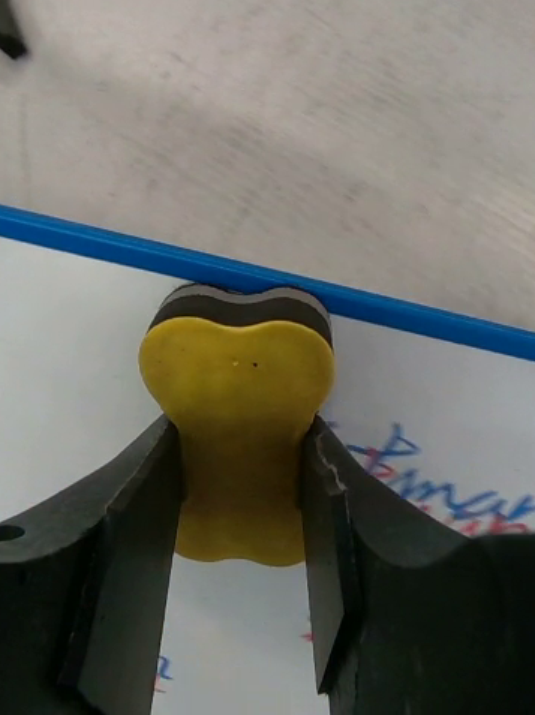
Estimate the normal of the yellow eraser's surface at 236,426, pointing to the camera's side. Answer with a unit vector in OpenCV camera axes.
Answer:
[-0.04, 0.50, -0.87]
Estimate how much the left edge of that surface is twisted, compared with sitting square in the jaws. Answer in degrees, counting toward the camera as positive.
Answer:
-2
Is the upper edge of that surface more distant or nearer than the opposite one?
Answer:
Nearer.
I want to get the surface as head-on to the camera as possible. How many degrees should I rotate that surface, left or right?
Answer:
Turn it right by 6°.
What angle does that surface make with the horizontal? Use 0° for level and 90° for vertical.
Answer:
29°.
